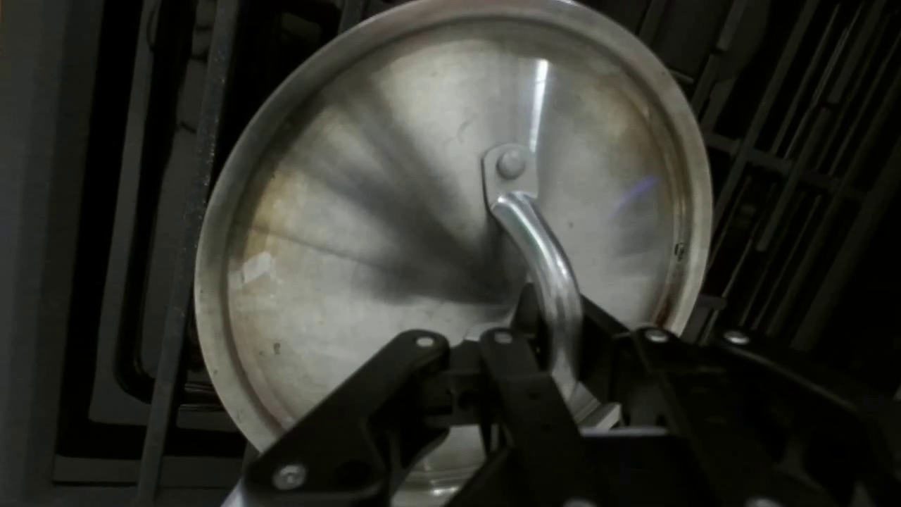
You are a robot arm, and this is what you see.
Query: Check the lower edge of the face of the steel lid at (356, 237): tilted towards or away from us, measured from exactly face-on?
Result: Away
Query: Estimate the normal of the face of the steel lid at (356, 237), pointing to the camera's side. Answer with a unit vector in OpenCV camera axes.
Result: [0.10, 0.25, -0.96]
